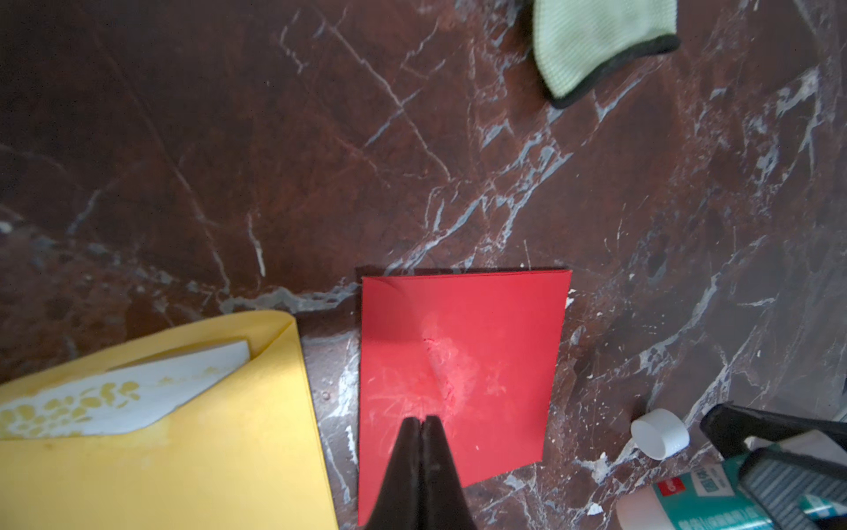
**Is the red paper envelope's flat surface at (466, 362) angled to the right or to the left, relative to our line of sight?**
Right

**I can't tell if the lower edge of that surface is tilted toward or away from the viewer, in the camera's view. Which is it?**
Away

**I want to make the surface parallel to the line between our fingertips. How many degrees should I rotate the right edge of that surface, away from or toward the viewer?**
Turn it 21 degrees toward the viewer

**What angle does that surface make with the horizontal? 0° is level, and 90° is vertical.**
1 degree

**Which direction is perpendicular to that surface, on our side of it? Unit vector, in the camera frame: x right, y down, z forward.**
x=0.36, y=0.20, z=-0.91

